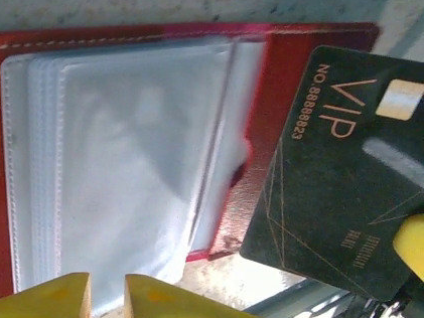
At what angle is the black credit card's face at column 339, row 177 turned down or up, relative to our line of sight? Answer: Down by 31°.
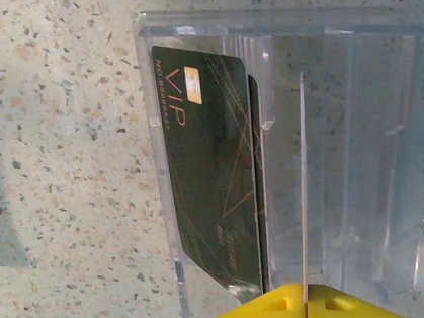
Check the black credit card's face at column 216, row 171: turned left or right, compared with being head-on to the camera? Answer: Left.
